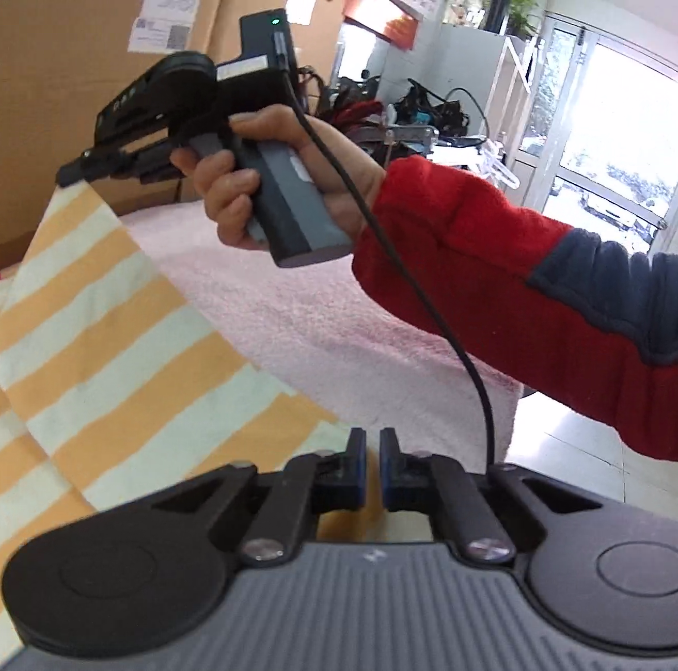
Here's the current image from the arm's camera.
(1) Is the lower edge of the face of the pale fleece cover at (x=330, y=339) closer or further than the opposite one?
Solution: closer
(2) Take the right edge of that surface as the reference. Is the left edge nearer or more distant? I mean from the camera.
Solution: nearer
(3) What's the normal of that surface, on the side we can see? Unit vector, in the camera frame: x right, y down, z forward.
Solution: x=0.18, y=-0.81, z=-0.56
